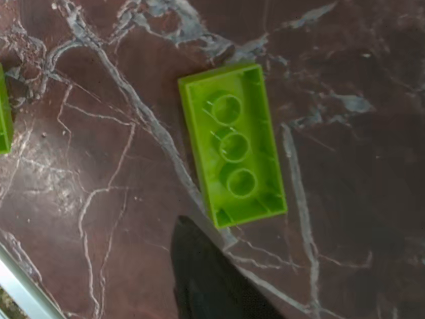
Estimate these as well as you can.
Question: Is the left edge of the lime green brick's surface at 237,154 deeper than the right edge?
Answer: No

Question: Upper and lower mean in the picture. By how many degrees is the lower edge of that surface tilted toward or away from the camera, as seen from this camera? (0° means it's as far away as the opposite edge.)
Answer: 26 degrees away from the camera

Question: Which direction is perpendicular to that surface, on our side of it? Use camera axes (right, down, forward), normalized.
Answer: x=0.34, y=0.42, z=-0.84

